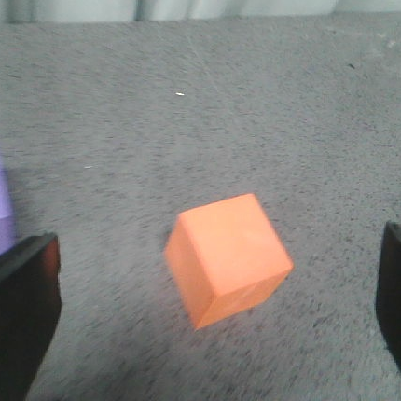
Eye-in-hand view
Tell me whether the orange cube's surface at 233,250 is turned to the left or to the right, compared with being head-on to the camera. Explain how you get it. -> Normal (right, down, forward): (0.24, -0.55, -0.80)
Result: right
